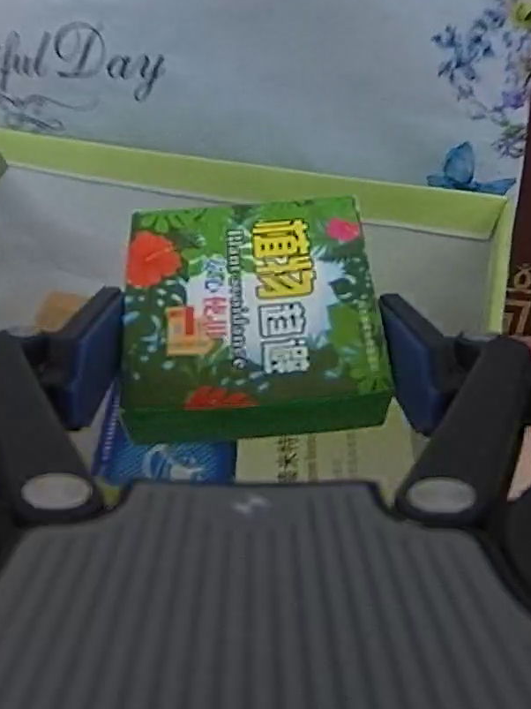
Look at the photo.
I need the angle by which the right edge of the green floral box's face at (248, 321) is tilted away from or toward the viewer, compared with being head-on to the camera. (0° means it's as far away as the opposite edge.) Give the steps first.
Normal (right, down, forward): [-0.04, -0.48, -0.88]
Result: 4 degrees toward
